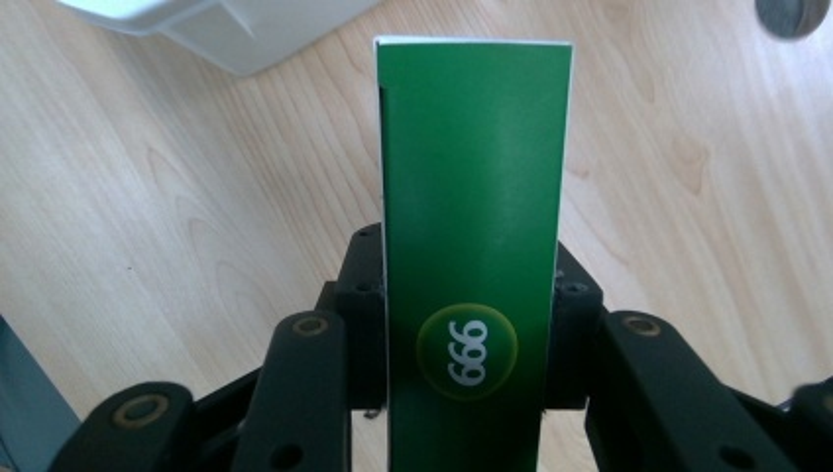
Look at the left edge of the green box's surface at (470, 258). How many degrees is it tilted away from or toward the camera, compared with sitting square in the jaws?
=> Toward by 1 deg
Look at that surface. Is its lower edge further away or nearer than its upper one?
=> Further away
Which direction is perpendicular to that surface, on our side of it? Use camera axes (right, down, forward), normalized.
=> [0.02, 0.24, -0.97]
